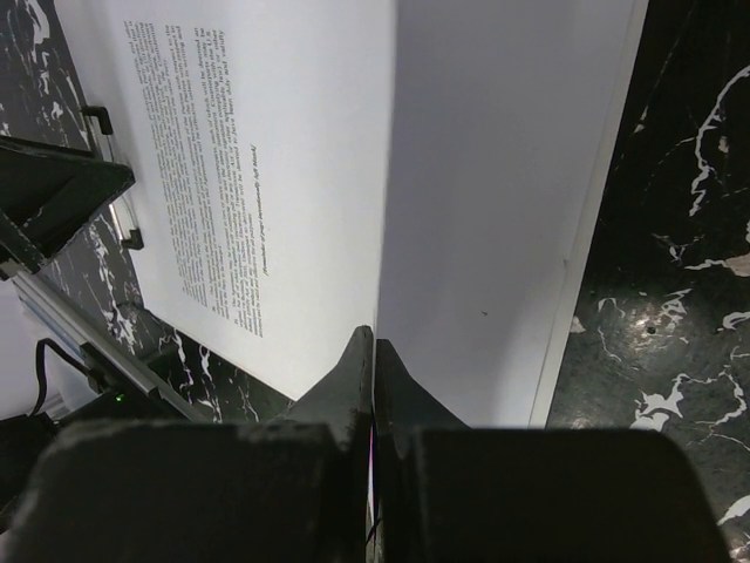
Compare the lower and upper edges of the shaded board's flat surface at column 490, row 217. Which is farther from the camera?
The lower edge
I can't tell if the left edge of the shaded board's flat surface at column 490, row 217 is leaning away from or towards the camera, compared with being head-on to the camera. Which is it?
Away from the camera
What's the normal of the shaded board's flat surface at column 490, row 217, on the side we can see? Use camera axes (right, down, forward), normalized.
x=-0.51, y=0.44, z=-0.74
